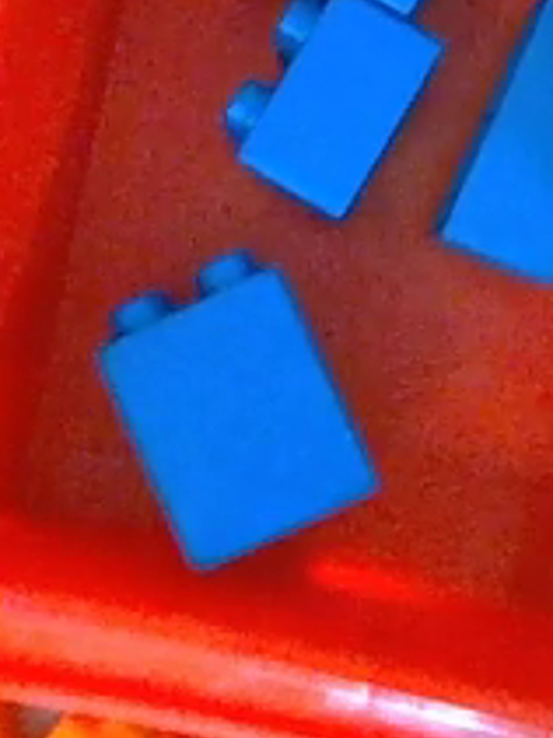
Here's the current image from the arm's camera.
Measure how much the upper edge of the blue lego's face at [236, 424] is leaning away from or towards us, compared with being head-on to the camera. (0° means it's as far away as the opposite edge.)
5° towards

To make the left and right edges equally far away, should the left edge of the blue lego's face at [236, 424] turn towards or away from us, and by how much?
turn it 3° towards us

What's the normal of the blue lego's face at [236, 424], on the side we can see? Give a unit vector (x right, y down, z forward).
x=-0.02, y=0.05, z=-1.00

